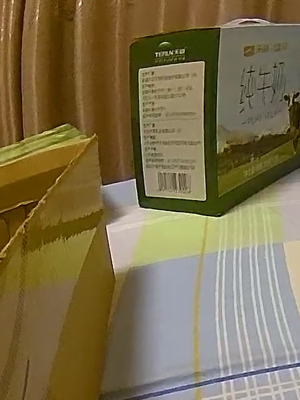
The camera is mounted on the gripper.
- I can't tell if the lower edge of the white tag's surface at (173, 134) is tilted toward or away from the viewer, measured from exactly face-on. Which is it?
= away
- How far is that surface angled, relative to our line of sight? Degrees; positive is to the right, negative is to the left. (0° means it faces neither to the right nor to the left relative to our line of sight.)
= -42
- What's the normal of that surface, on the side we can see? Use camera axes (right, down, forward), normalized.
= x=-0.67, y=0.34, z=-0.66
